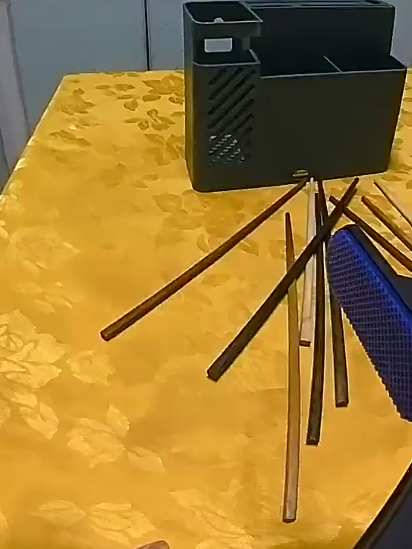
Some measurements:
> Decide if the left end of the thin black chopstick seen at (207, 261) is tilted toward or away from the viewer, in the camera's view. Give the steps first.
Ends: left (101, 337); right (307, 179)
Axis, right to left (right, down, forward): x=-0.66, y=0.53, z=-0.54
Result: Toward
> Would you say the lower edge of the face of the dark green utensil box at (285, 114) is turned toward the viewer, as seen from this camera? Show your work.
Normal (right, down, forward): x=0.14, y=0.72, z=-0.68
Result: Nope
